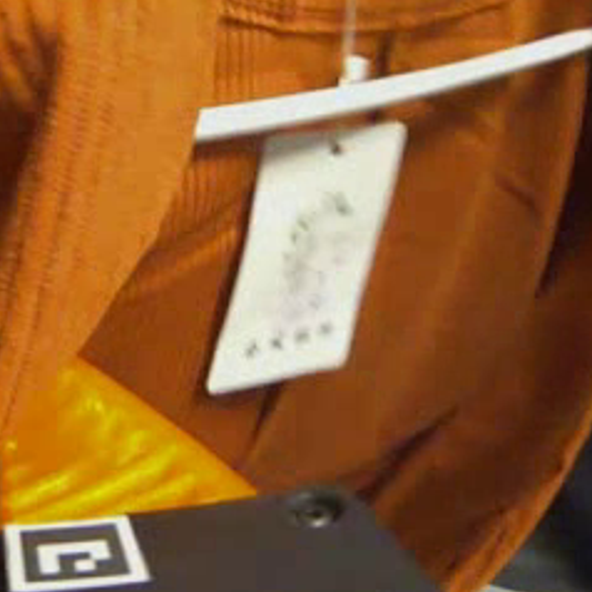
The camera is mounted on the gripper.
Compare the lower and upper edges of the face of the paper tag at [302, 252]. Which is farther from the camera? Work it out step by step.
Normal (right, down, forward): [0.62, 0.48, -0.62]
Result: lower
